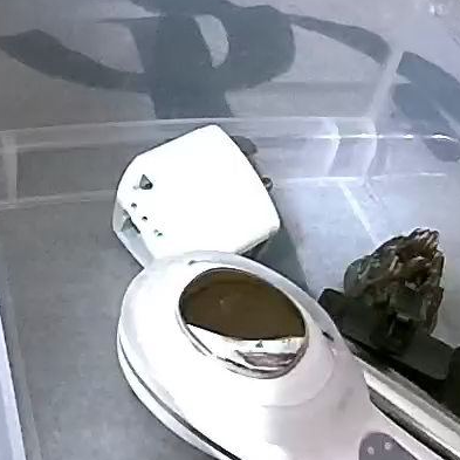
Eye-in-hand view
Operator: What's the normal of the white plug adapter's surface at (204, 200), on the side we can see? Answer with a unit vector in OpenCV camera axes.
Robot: (0.19, -0.20, -0.96)
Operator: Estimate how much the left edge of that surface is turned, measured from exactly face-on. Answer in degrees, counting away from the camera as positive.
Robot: -9
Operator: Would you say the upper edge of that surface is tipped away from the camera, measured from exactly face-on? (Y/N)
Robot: Y
